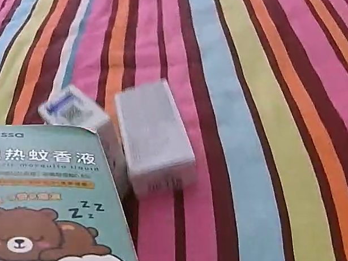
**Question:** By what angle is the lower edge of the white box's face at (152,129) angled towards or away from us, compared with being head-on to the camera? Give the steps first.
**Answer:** Normal (right, down, forward): (-0.08, -0.65, -0.76)
Result: Towards by 41°

